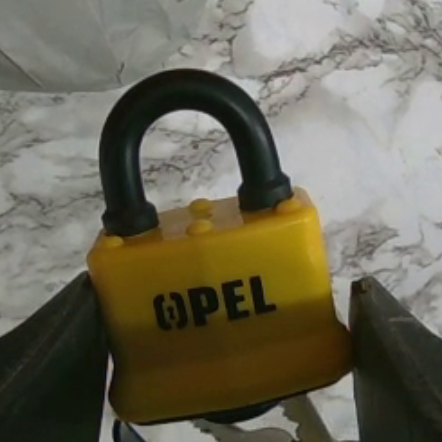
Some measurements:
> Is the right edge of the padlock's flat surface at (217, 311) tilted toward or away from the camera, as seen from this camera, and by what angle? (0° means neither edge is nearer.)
Away by 1 degree
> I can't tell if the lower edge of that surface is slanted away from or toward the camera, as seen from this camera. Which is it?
Away
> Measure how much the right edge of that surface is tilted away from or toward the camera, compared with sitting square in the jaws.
Away by 4 degrees
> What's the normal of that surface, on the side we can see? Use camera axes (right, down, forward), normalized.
x=0.01, y=0.22, z=-0.97
